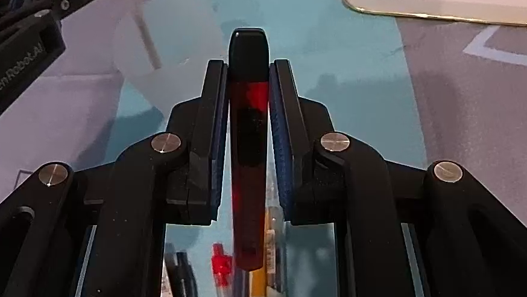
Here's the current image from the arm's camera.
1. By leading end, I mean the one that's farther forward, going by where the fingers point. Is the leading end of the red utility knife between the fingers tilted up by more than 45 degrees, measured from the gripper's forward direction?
Yep.
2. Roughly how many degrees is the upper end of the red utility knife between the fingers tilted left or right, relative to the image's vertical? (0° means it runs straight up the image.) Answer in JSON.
{"direction": "none", "degrees": 0}
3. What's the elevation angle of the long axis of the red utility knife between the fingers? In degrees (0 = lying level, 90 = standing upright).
42 degrees.
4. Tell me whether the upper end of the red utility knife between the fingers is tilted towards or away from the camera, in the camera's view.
Towards.
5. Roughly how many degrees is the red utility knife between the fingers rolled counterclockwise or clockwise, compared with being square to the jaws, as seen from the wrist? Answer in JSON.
{"direction": "counterclockwise", "degrees": 1}
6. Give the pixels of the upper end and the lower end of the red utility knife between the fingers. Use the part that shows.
(x=247, y=28) and (x=249, y=271)
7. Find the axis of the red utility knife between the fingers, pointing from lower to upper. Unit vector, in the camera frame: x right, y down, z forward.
[0.00, -0.93, -0.36]
